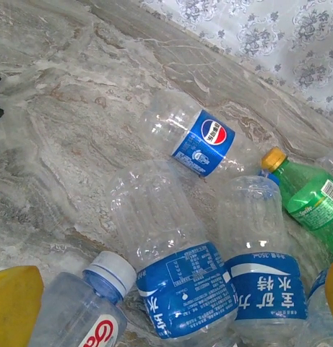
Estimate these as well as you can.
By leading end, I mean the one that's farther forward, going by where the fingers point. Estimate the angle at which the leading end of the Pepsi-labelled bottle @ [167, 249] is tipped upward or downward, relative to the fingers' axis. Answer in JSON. {"direction": "up", "degrees": 36}
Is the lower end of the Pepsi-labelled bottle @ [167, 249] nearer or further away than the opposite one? nearer
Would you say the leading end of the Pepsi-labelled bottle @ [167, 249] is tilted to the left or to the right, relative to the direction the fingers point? left
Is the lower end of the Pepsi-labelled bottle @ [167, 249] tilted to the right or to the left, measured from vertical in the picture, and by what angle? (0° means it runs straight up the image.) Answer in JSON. {"direction": "right", "degrees": 22}
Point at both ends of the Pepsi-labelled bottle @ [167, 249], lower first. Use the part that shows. [206, 344] and [133, 165]
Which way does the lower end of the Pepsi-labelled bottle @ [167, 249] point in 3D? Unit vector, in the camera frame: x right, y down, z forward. (0.37, 0.80, -0.47)
